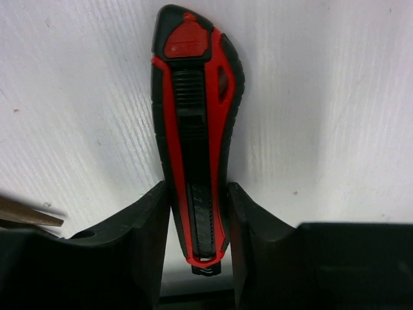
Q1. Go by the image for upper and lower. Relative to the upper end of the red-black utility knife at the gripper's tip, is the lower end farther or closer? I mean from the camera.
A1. Farther.

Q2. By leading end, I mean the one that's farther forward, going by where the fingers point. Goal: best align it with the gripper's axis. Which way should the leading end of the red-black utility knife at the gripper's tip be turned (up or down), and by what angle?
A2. Turn it 66 deg down.

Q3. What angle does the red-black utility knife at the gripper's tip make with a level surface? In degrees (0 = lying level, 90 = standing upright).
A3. 3 deg.

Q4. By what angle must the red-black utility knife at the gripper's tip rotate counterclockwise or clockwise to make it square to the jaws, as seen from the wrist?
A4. Turn it 1 deg clockwise.

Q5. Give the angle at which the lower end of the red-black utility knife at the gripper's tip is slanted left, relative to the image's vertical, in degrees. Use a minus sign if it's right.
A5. -2

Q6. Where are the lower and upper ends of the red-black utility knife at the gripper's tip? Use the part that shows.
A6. (202, 276) and (191, 4)

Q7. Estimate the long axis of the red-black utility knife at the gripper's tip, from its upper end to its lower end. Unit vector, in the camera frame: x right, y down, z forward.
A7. [0.02, 0.90, 0.44]

